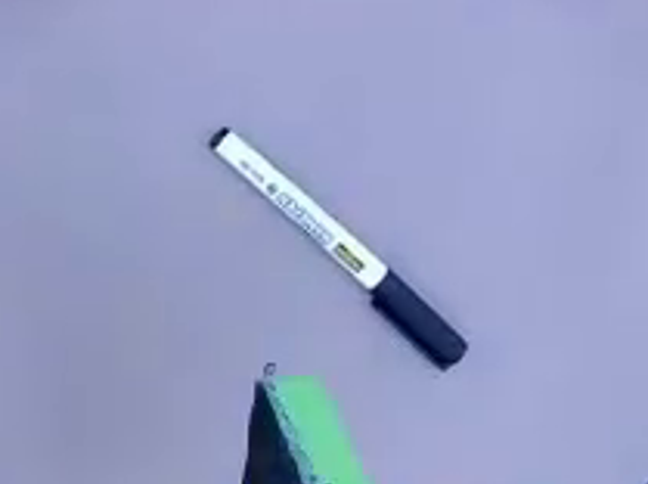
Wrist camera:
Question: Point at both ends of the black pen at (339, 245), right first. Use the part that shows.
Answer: (458, 359) and (217, 132)

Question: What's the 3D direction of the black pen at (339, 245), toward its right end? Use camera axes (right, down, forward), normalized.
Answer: (0.72, 0.66, 0.20)

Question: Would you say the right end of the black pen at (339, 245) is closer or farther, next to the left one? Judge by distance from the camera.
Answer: farther

